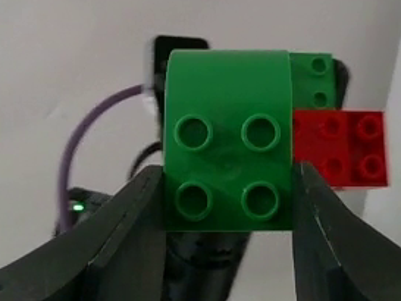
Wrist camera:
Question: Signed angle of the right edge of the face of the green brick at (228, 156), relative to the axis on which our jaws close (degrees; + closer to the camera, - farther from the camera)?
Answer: 0

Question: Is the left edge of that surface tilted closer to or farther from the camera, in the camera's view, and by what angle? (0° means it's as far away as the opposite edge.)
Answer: 2 deg farther

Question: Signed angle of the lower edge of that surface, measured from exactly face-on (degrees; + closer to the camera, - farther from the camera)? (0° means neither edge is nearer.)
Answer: 3

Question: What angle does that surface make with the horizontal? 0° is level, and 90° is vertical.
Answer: 83 deg

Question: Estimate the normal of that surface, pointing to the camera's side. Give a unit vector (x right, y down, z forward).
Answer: x=-0.09, y=-0.07, z=-0.99

